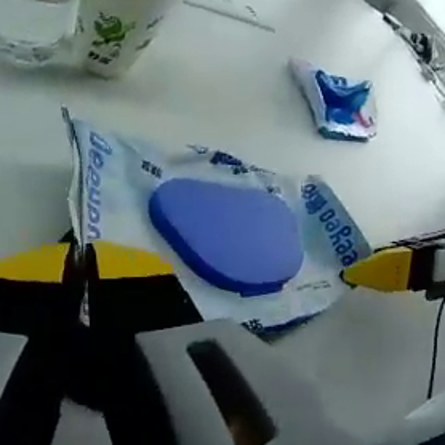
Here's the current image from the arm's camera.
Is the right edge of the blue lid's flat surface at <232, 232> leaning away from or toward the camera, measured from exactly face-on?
away

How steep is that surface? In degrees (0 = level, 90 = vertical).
6 deg

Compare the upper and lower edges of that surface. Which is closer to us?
the lower edge

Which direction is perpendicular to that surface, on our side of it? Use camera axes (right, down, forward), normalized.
[0.57, -0.46, -0.68]

